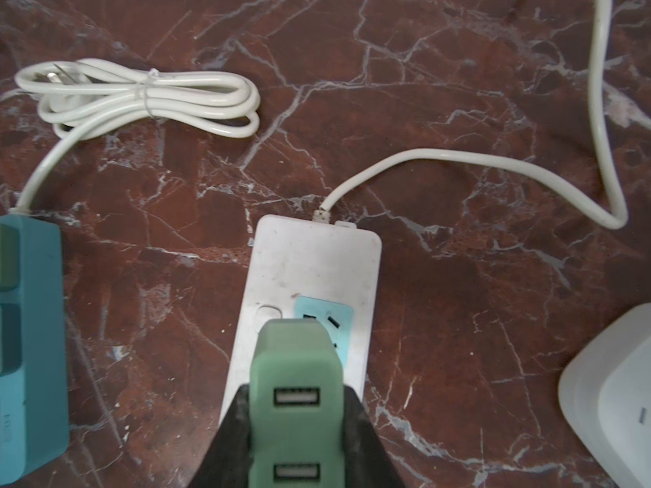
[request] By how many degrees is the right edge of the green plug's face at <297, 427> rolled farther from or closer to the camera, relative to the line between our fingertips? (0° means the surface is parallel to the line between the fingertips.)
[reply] 0 deg
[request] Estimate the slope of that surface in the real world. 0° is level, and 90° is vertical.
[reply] 8 deg
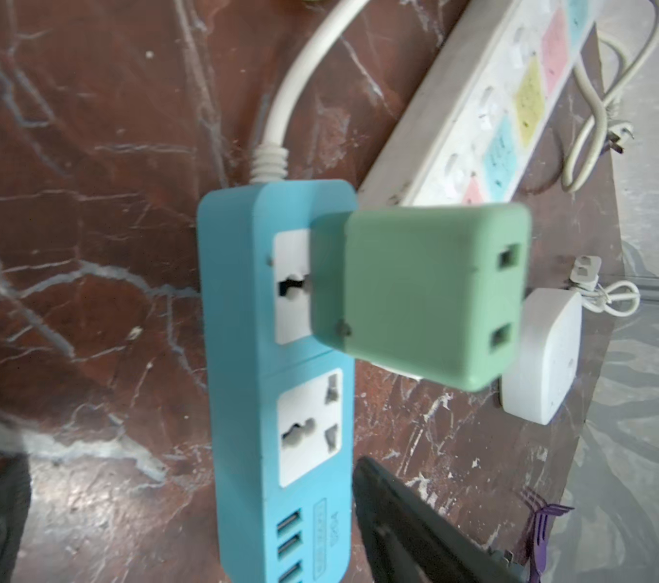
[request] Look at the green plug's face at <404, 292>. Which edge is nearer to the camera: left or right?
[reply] Right
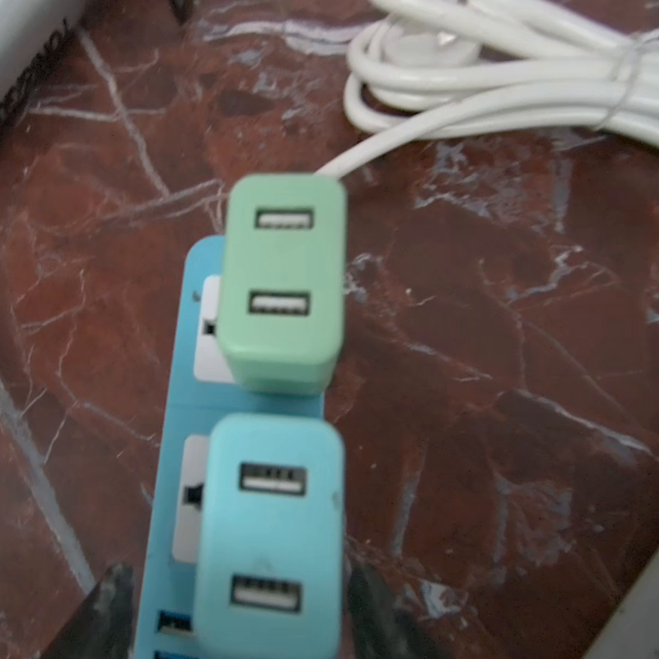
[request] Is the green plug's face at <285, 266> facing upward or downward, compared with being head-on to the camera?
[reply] Up
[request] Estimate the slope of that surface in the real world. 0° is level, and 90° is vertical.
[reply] 1 deg
